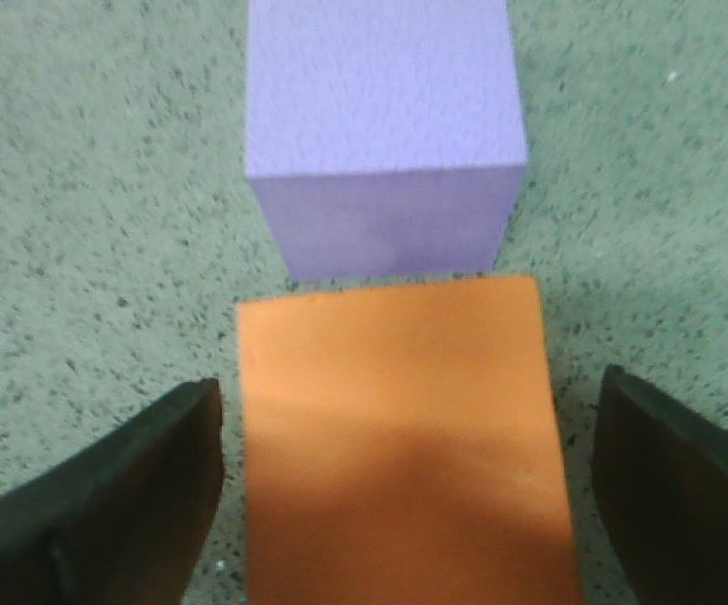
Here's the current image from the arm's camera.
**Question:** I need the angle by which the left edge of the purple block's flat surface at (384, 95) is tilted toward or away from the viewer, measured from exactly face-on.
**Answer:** 3° away.

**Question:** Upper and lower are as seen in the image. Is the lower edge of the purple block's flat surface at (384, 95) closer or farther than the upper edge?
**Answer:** Closer.

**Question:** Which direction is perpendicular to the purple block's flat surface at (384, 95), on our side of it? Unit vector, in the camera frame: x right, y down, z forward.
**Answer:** (-0.08, -0.32, -0.94)

